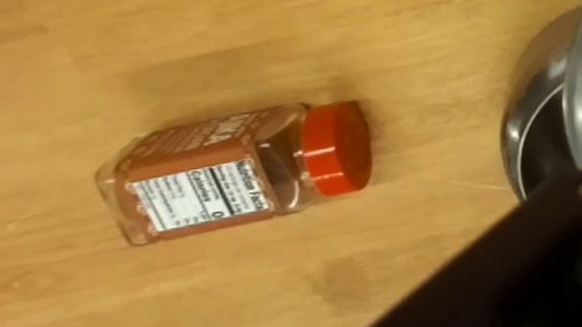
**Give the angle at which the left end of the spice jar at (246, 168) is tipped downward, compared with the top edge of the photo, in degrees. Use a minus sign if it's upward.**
13

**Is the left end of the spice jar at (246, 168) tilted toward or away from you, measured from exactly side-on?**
away from me

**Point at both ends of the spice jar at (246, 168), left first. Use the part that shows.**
(101, 202) and (370, 139)

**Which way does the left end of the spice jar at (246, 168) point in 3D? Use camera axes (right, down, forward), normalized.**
[-0.91, 0.21, 0.35]

